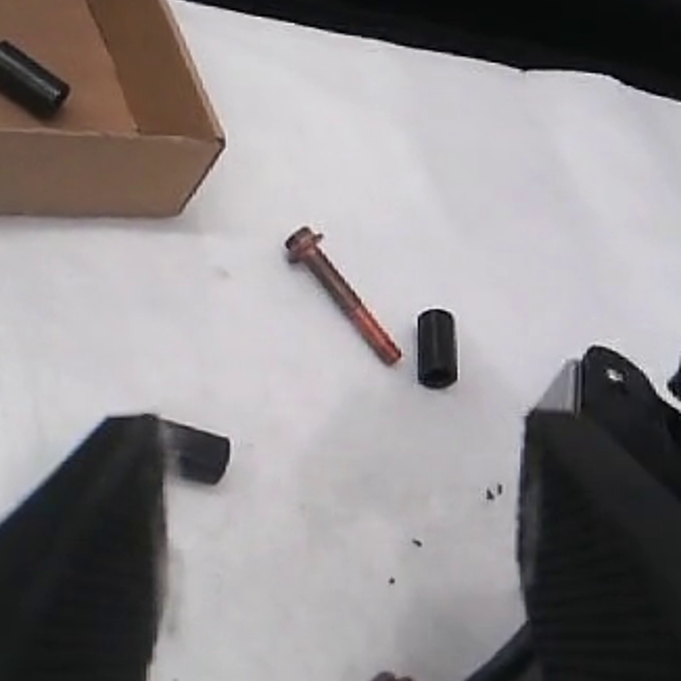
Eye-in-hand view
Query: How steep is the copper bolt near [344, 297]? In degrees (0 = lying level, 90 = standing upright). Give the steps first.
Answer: Ends: lower [396, 362]; upper [293, 233]
Axis, upper to lower (right, down, forward): x=0.63, y=0.78, z=-0.06
Up: x=0.50, y=-0.52, z=-0.69
Result: 3°
